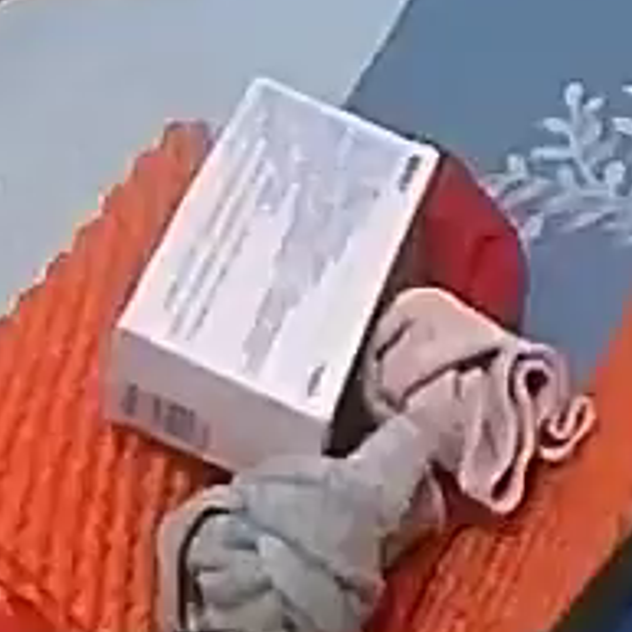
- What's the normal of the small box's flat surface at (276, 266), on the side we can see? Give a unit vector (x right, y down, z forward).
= (0.18, -0.69, -0.71)
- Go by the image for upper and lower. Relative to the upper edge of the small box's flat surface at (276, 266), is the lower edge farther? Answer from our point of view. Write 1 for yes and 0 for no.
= 0
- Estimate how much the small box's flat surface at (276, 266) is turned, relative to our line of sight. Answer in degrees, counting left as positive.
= -14
